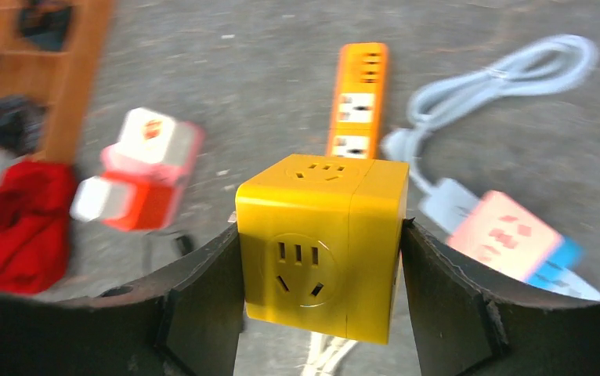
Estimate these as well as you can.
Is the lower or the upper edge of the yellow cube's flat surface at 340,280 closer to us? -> the upper edge
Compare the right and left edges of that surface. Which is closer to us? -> the right edge
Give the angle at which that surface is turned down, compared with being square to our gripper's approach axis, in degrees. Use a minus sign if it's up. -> -34
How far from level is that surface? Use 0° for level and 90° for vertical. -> 27 degrees
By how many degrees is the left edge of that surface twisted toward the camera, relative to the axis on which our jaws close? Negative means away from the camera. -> -10
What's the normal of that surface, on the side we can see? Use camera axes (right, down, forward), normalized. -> x=-0.26, y=0.29, z=-0.92
